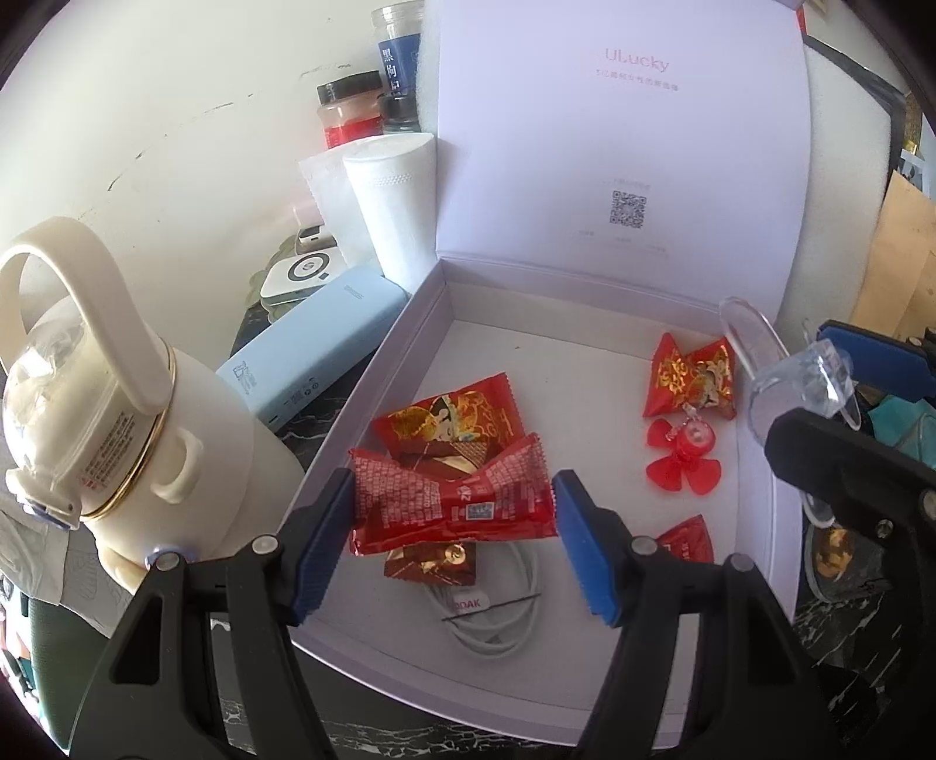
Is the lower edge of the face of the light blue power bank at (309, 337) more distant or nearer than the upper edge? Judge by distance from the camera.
Nearer
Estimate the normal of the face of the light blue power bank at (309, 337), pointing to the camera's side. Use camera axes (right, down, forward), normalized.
[-0.06, -0.57, -0.82]
